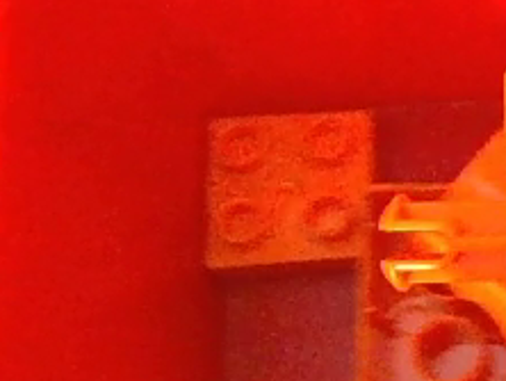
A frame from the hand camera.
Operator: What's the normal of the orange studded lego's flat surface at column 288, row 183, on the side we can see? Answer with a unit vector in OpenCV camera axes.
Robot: (-0.26, -0.24, -0.94)
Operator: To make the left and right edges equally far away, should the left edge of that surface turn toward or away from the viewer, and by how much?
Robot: turn it toward the viewer by 14°
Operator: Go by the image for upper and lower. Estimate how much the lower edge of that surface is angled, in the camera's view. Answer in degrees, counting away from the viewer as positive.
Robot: -15
